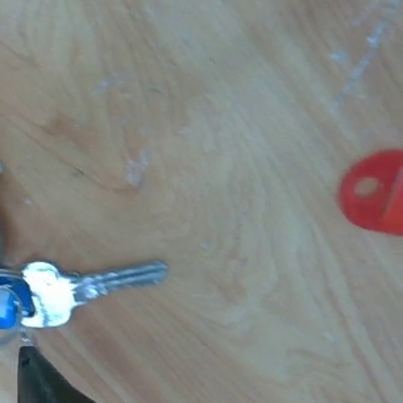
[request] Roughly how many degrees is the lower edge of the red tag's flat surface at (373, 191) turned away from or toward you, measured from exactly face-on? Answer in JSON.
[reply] {"direction": "away", "degrees": 12}
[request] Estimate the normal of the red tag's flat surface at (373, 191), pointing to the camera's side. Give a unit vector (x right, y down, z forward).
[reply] [-0.03, 0.20, -0.98]
